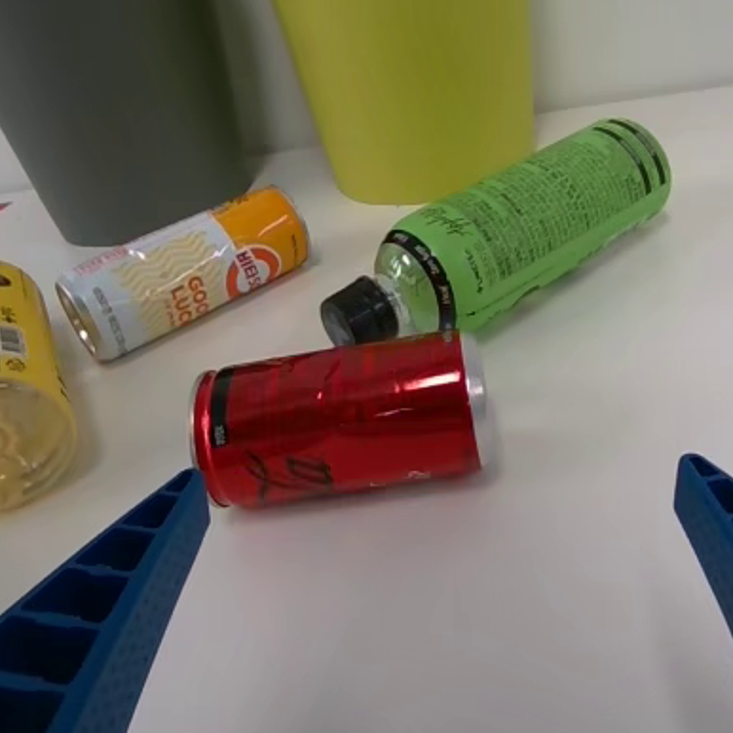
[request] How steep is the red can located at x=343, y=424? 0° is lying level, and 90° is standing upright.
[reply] 0 deg.
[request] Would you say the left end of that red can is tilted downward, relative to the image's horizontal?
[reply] Yep.
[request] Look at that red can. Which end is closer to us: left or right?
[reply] The right end.
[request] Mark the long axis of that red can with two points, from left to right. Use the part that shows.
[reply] x=191, y=451 and x=485, y=397
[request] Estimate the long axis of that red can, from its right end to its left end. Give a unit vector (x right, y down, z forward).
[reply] x=-0.97, y=0.18, z=0.14
